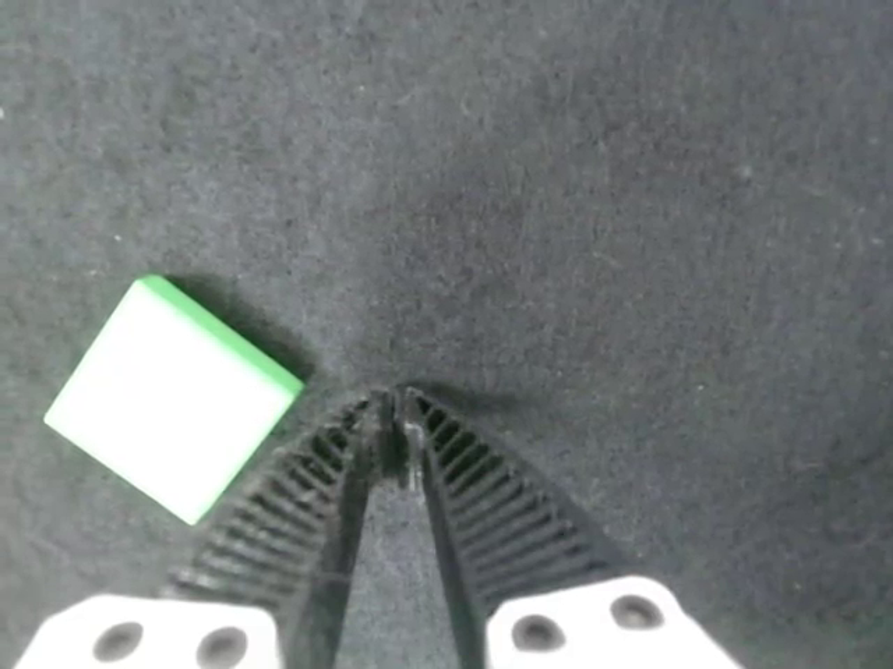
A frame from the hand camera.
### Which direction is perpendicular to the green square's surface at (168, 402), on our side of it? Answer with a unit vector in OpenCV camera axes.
(-0.04, 0.24, -0.97)

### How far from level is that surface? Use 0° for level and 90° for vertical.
1 deg.

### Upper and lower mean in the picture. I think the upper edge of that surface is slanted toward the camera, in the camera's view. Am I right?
Yep.

